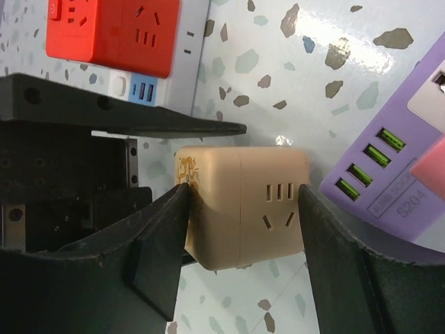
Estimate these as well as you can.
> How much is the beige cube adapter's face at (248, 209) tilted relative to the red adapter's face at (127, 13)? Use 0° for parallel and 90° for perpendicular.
29 deg.
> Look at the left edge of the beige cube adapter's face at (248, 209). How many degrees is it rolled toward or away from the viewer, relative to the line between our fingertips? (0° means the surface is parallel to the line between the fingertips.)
29 deg toward.
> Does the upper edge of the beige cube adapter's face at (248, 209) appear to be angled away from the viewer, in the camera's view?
Nope.
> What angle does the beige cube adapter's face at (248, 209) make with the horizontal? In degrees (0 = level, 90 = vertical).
63 deg.
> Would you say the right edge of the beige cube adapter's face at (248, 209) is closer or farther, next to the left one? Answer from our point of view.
Farther.
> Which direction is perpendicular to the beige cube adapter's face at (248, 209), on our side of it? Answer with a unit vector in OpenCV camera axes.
x=0.41, y=0.12, z=-0.90
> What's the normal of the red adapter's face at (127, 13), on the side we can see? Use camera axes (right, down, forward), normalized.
x=0.76, y=0.27, z=-0.59
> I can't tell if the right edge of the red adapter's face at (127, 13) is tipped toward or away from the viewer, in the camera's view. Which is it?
Away.
